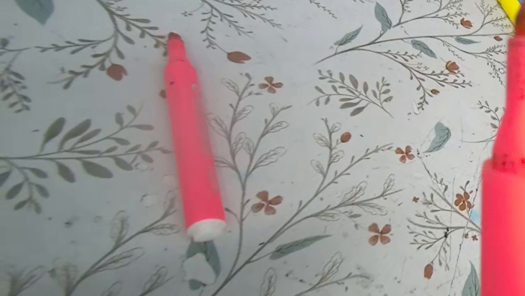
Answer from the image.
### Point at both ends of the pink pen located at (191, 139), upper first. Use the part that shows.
(174, 33) and (208, 240)

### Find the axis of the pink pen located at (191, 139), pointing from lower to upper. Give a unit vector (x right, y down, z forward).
(-0.18, -0.85, 0.49)

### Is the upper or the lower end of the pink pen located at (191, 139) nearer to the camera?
lower

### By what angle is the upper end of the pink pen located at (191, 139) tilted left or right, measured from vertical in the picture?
left by 9 degrees

